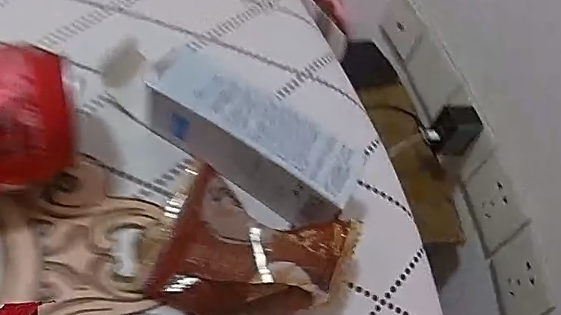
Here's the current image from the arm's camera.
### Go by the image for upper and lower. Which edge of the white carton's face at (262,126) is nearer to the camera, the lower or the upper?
The lower edge

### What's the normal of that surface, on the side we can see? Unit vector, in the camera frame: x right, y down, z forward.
[0.31, -0.59, -0.75]

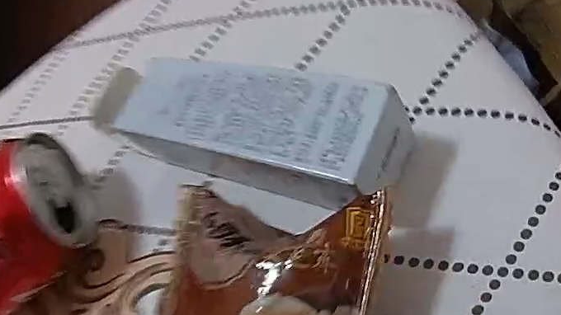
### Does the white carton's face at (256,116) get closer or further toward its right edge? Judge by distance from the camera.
Closer

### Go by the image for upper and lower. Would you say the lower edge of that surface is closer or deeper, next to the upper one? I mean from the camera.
Closer

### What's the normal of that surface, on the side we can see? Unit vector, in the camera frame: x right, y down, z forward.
[-0.39, -0.46, -0.80]

